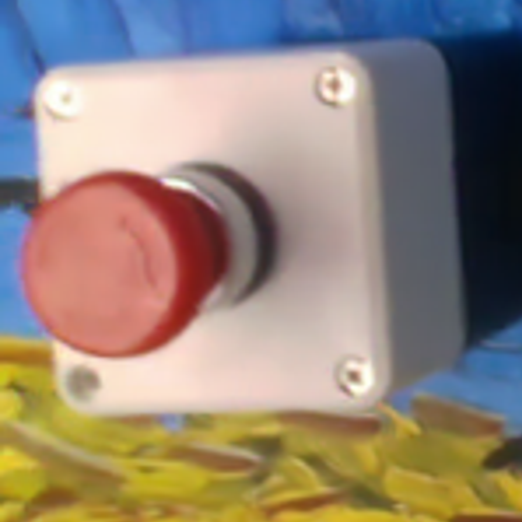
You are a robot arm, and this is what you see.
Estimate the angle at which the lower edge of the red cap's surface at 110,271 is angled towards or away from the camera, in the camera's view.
12 deg away
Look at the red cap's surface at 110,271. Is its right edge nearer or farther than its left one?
Nearer
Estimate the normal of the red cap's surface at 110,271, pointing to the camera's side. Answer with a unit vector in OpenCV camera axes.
(-0.54, 0.17, -0.82)
